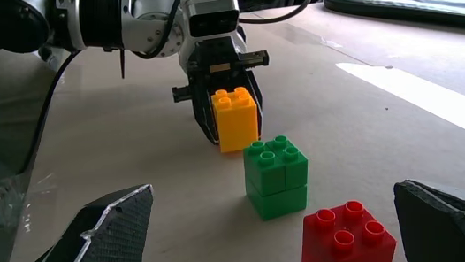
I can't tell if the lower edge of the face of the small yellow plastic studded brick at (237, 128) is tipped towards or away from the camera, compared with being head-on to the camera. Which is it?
Away
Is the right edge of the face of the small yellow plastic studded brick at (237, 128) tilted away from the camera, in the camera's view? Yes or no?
Yes
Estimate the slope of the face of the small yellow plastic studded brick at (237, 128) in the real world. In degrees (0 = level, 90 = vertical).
85°
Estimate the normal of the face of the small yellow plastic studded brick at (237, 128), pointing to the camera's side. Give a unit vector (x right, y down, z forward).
x=0.19, y=0.53, z=-0.83
